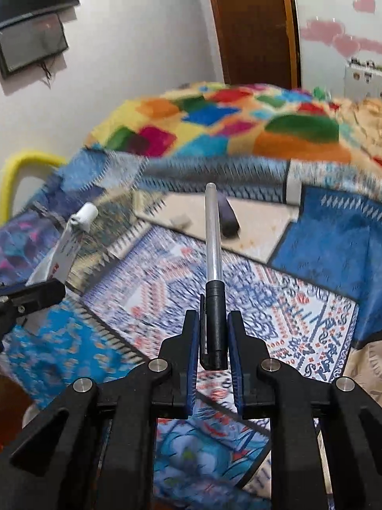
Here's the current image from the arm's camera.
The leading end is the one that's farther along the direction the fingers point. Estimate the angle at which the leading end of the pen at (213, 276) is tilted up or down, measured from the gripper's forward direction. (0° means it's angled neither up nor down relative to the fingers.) up by 41 degrees
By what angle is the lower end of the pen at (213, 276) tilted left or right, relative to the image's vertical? right by 1 degree
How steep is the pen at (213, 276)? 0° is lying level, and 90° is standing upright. 5 degrees
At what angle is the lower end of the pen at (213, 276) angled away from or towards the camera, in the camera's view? towards by 36 degrees
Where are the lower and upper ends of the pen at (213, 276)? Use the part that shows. (215, 370) and (211, 183)
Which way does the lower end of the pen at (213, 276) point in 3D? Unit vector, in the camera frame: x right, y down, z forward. x=-0.04, y=0.82, z=-0.58
